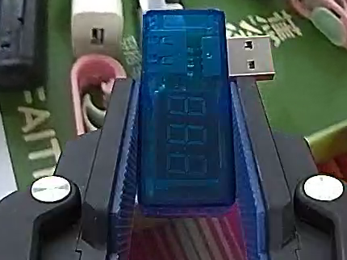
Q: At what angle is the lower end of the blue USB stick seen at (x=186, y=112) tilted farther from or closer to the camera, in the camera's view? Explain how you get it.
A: Ends: lower (x=191, y=214); upper (x=180, y=10)
Axis, upper to lower (right, down, forward): [0.04, 0.97, -0.25]
Result: closer to the camera by 17 degrees
